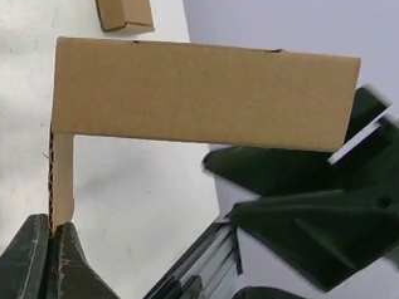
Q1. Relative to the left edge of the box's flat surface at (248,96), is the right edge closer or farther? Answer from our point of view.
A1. Farther

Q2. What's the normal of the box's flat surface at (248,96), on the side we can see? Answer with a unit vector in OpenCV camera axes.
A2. x=0.17, y=0.06, z=-0.98

